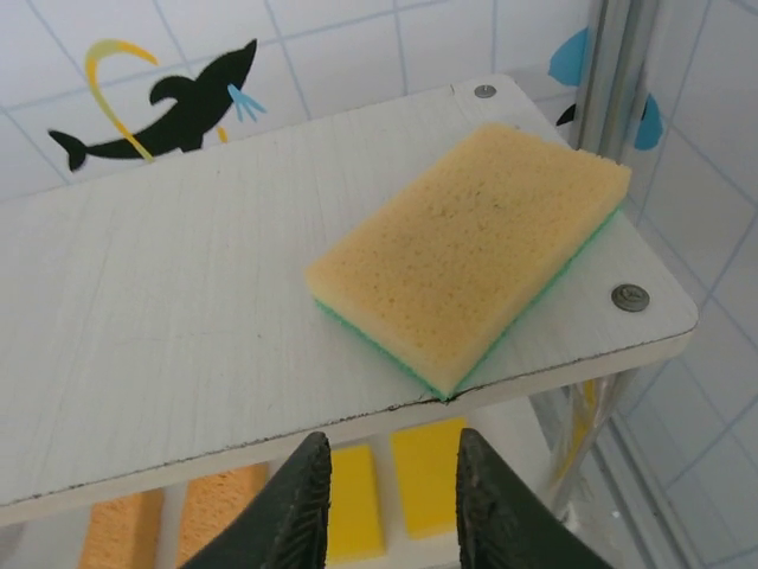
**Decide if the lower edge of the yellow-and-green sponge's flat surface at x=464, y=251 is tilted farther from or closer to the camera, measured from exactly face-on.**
Closer

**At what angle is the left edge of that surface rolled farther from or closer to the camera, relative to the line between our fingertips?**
8° farther

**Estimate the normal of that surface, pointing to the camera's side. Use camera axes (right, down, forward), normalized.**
x=-0.17, y=-0.63, z=-0.76

